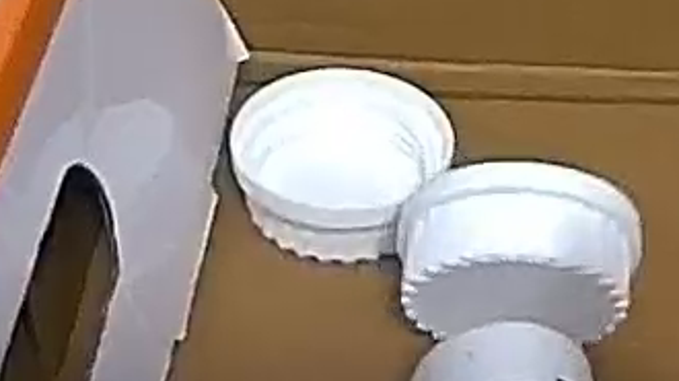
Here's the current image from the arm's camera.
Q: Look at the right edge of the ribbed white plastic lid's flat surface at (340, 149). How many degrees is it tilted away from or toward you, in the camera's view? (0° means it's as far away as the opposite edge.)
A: 0°
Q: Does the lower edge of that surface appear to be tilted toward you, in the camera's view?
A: yes
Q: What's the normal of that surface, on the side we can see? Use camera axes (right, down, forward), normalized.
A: [0.00, -0.65, -0.76]
